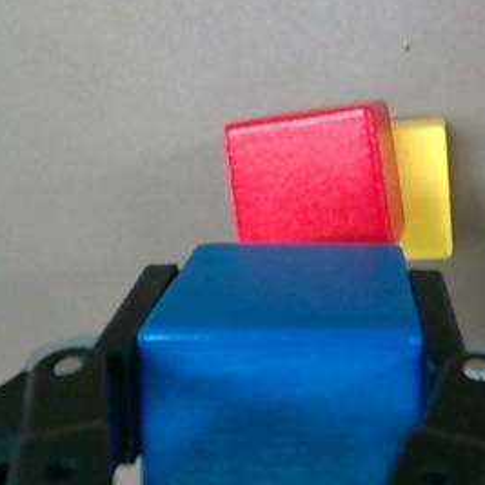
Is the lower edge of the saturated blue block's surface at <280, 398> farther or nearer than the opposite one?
farther
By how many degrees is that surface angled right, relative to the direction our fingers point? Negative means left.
-1
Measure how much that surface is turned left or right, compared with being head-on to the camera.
left by 6°
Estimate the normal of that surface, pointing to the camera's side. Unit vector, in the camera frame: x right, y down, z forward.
[-0.15, 0.28, -0.95]
